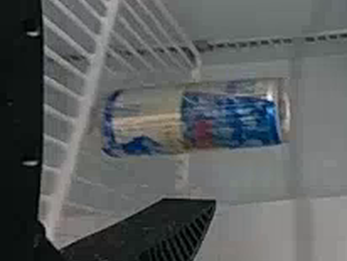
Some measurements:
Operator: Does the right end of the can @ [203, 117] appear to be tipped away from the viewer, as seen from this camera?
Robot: no
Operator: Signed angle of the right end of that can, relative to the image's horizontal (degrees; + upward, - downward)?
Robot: 5
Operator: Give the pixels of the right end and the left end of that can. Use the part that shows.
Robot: [289, 110] and [101, 126]
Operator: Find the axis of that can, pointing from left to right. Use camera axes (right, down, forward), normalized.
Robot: x=0.90, y=-0.07, z=-0.44
